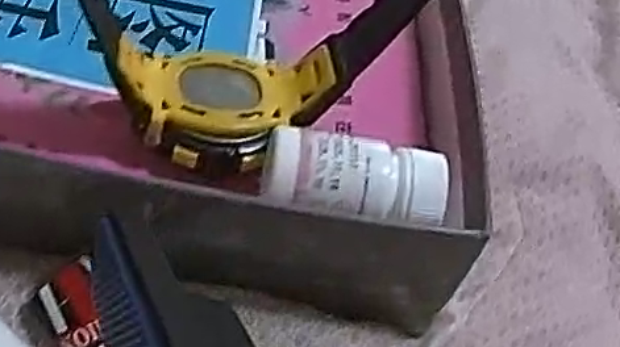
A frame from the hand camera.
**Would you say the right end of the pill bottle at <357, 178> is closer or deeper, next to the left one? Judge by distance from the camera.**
deeper

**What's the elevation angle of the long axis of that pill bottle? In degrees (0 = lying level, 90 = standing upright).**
2 degrees

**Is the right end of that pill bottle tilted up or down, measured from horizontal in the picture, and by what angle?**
11 degrees down

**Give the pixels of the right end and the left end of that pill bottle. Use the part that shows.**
<449, 194> and <265, 160>

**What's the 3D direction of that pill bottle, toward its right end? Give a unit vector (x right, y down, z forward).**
[0.97, 0.19, 0.16]

